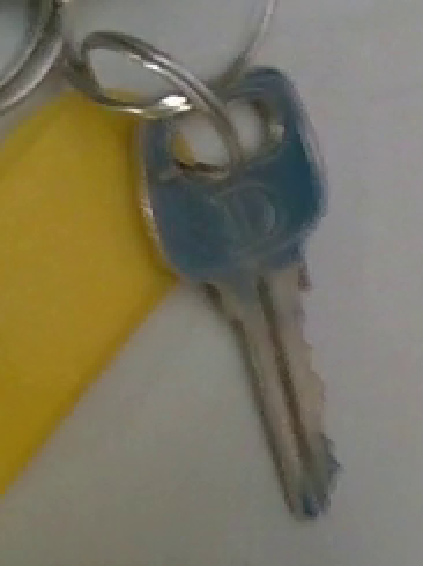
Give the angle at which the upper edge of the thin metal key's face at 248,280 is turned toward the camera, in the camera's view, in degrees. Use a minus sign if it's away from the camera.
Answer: 7
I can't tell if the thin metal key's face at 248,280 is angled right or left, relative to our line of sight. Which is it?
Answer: Right
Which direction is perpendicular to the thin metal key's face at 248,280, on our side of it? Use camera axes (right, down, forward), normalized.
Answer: [0.57, 0.09, -0.82]
